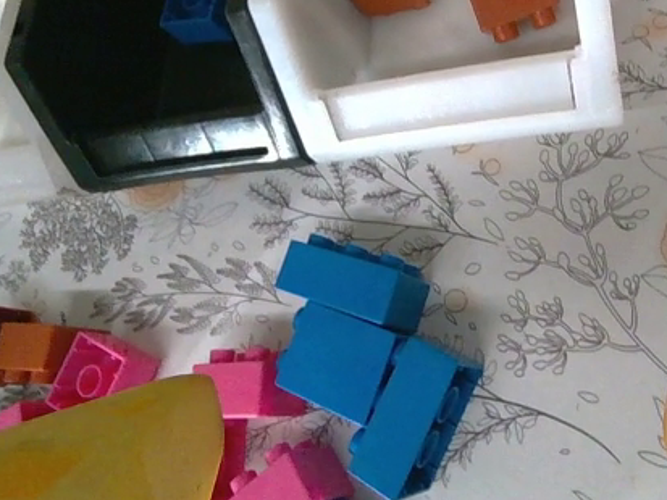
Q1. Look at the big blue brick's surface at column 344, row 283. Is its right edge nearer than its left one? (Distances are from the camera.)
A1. Yep

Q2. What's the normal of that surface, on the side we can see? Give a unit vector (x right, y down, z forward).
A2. [-0.48, -0.21, -0.85]

